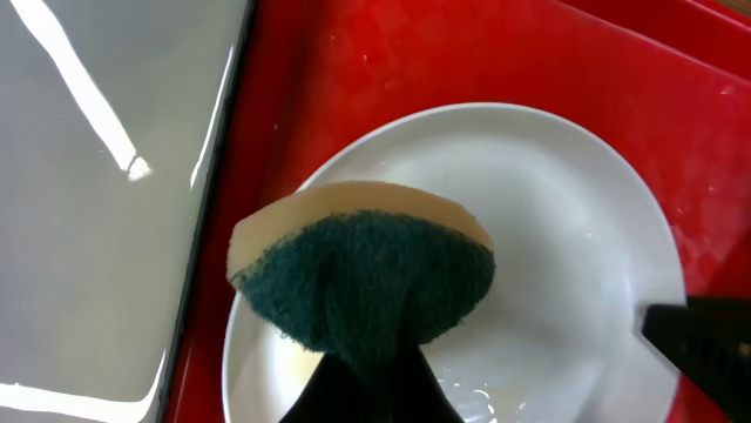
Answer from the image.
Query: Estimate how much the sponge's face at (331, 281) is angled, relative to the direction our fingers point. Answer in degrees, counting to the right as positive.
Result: 2
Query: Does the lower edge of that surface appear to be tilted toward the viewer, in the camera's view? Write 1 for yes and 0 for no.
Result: 0
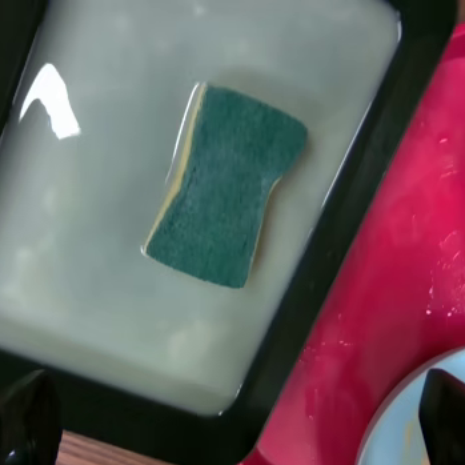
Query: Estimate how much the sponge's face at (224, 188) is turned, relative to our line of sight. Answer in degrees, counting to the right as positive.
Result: 3
